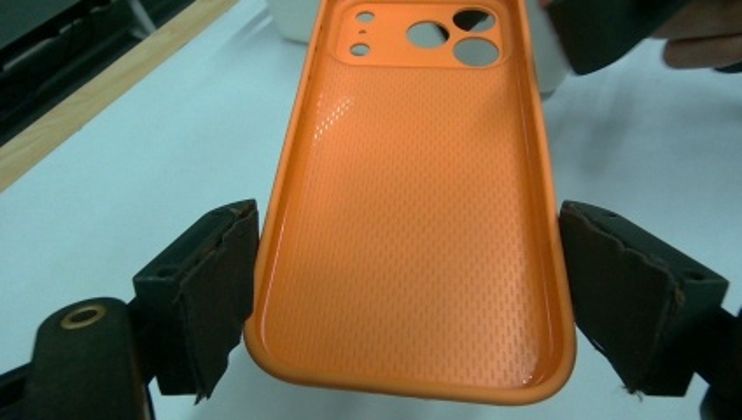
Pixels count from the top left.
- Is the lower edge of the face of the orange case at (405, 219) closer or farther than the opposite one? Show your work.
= Normal (right, down, forward): [-0.01, -0.49, -0.87]
Result: closer
